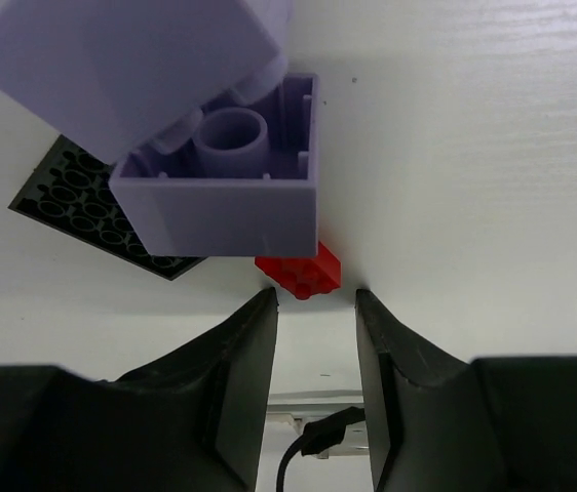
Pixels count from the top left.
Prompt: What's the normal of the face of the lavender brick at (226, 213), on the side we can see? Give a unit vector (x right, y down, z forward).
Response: [-0.07, 0.78, -0.62]

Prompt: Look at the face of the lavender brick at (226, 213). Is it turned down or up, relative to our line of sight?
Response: Down.

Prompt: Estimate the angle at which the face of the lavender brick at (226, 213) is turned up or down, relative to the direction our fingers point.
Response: Down by 2 degrees.

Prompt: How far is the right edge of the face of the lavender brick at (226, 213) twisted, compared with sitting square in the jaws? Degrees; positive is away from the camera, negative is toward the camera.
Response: -1

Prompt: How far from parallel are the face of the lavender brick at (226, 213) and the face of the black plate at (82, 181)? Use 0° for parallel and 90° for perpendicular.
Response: 1 degree.

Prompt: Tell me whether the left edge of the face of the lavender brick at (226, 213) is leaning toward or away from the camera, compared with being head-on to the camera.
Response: Away from the camera.

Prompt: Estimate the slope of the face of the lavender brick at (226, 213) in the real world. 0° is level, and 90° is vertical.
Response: 1 degree.

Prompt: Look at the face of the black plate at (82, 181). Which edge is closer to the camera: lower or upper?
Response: The upper edge.

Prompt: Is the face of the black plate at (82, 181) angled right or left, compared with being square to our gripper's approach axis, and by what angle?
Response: 0 degrees.

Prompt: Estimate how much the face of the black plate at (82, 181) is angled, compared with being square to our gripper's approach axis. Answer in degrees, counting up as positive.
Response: -3

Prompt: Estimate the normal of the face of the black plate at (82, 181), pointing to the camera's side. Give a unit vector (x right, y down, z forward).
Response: [-0.06, 0.80, -0.60]

